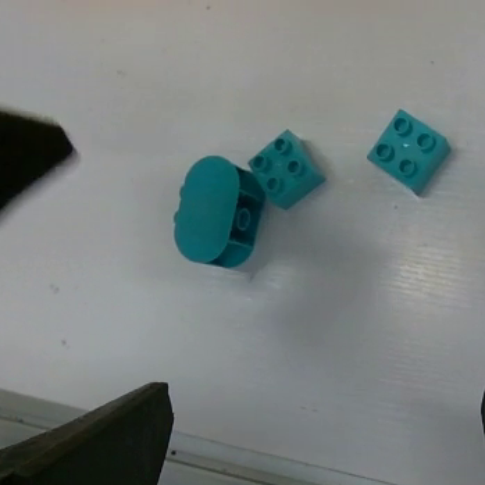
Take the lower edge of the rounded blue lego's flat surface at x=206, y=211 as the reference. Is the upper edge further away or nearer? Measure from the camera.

Further away.

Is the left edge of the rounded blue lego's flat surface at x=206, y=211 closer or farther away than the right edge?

Farther away.

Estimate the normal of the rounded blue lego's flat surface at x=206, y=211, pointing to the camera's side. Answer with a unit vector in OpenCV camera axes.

(-0.49, -0.14, -0.86)

